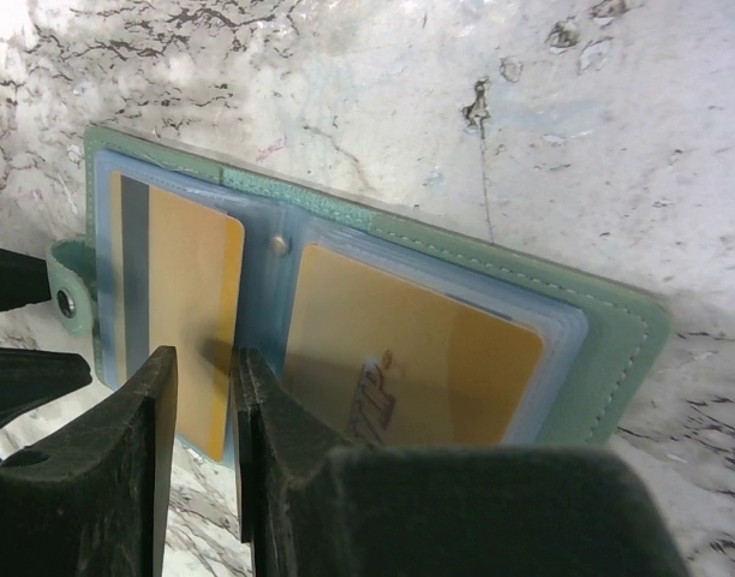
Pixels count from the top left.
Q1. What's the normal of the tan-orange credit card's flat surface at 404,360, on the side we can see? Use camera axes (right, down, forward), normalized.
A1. (-0.39, 0.31, -0.87)

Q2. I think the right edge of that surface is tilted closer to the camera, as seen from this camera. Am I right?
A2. yes

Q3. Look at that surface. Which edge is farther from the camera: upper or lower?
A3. lower

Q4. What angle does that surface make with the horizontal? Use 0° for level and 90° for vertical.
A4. 2 deg

